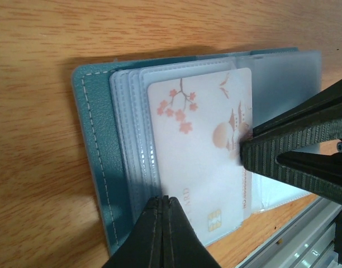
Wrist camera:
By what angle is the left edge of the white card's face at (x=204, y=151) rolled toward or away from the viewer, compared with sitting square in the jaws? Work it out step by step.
Normal (right, down, forward): (0.49, 0.18, -0.85)
Line between the fingertips: (1.00, 0.01, 0.03)
Result: Toward by 28°.
